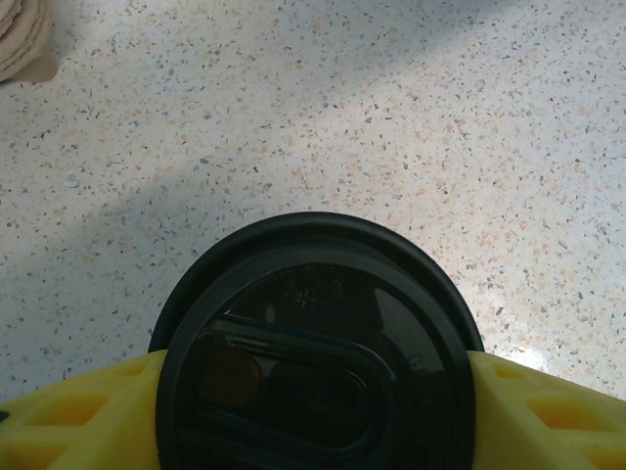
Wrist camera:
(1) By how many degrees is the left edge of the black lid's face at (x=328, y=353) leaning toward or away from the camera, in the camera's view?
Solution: 5° toward
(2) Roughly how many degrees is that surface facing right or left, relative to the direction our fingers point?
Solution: 5° right
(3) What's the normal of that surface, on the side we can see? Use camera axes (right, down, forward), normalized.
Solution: [0.05, -0.13, -0.99]
